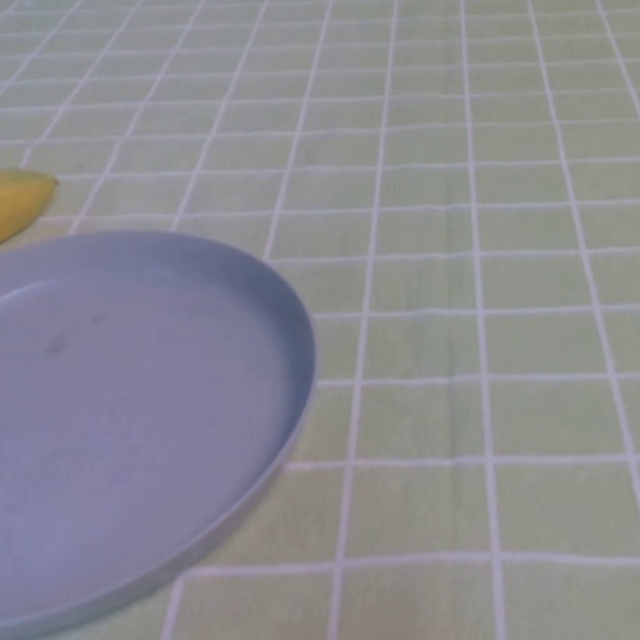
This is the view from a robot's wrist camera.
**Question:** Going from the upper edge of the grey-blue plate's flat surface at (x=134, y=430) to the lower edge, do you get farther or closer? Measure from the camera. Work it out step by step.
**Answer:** Normal (right, down, forward): [-0.13, -0.75, -0.65]
Result: closer

